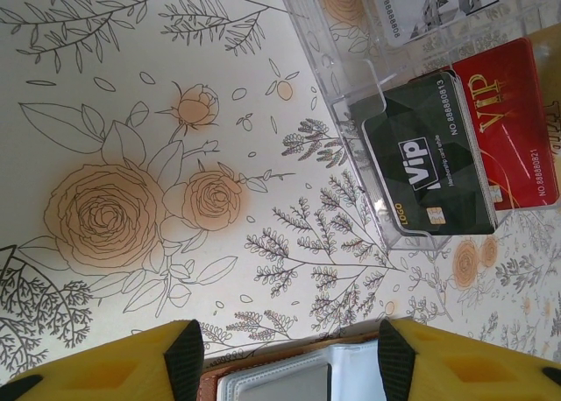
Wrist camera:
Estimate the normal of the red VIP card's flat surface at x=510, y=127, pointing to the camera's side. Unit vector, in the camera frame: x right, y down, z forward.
x=-0.56, y=0.32, z=-0.76
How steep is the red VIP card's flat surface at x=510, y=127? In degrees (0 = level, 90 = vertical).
72°.
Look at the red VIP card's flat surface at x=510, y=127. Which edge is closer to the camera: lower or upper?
Upper.
